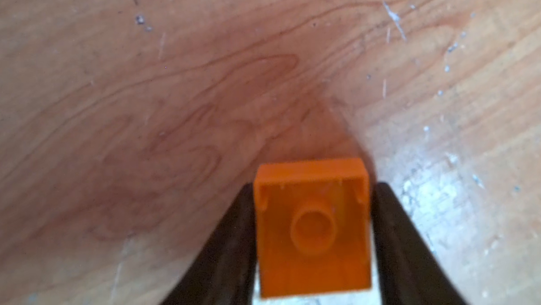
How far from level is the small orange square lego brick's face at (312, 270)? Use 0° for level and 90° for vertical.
3°.
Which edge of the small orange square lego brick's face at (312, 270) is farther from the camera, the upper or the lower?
Lower.
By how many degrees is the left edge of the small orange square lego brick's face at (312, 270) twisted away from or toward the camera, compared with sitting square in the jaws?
1° toward.
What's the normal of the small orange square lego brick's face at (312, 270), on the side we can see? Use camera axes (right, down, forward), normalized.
[-0.12, 0.35, -0.93]
